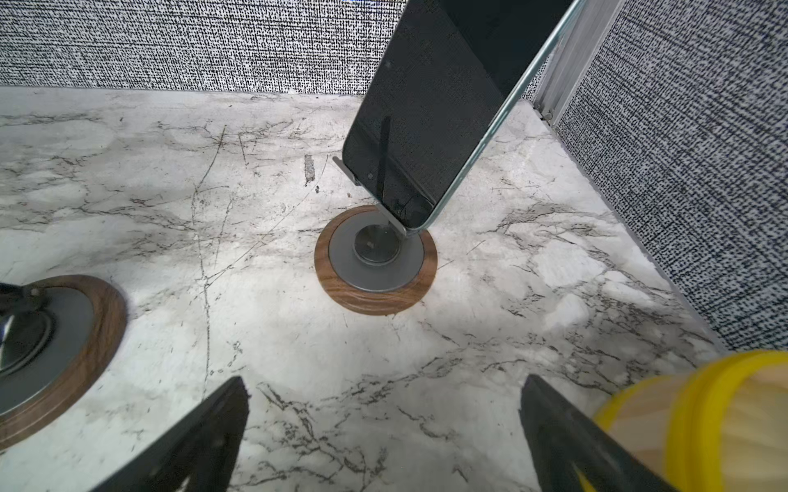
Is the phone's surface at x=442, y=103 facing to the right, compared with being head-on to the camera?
no
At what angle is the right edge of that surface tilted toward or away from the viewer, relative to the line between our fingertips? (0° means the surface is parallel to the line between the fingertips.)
toward the viewer by 37 degrees
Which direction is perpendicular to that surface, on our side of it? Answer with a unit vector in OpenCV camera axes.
(-0.56, 0.11, -0.82)
